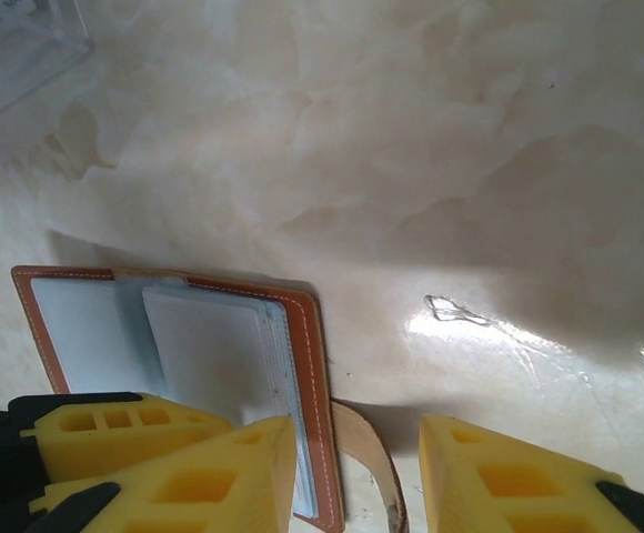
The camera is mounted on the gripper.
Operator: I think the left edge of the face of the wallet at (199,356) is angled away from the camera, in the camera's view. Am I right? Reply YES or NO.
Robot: YES
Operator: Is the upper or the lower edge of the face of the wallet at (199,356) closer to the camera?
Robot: Upper
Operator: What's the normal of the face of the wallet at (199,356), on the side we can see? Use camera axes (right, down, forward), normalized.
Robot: (-0.46, 0.36, -0.81)
